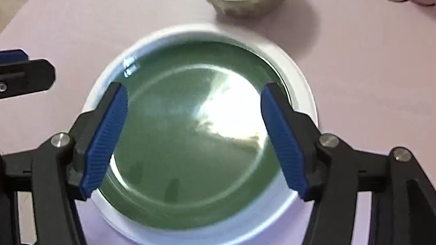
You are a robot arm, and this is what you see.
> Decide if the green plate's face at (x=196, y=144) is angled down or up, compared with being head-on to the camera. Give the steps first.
Normal (right, down, forward): (-0.26, -0.41, -0.87)
Result: up
